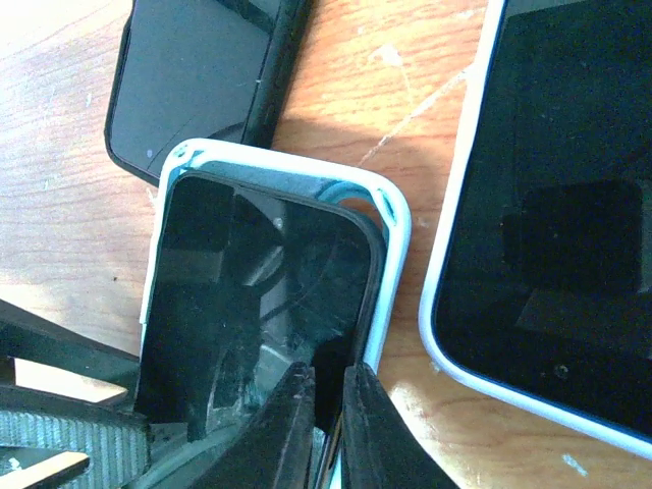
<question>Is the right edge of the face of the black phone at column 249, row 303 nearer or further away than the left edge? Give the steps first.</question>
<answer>Normal (right, down, forward): [-0.46, 0.05, -0.89]
Result: nearer</answer>
